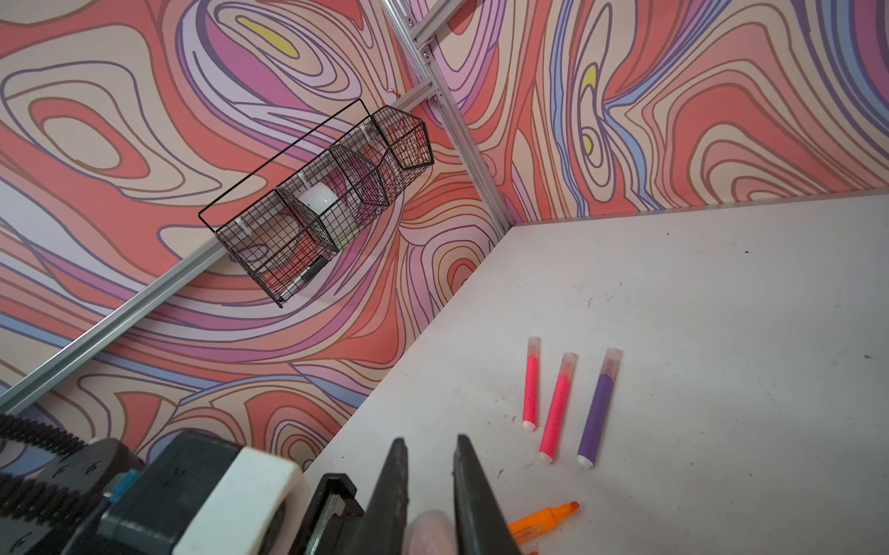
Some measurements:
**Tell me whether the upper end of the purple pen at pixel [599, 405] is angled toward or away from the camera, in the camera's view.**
Away.

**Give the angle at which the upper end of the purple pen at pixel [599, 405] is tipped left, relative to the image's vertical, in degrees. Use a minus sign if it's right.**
-14

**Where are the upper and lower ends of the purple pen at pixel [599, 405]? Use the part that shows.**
[614, 348] and [584, 466]

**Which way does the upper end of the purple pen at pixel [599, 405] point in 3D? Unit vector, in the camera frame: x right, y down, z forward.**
x=0.50, y=-0.65, z=0.57

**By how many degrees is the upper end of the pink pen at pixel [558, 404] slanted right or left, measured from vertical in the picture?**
Right by 13 degrees.

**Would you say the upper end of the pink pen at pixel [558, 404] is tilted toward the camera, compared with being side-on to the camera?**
No.

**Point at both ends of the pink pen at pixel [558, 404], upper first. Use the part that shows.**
[570, 352] and [545, 461]

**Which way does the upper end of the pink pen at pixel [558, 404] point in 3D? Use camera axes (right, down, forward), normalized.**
x=0.43, y=-0.66, z=0.61

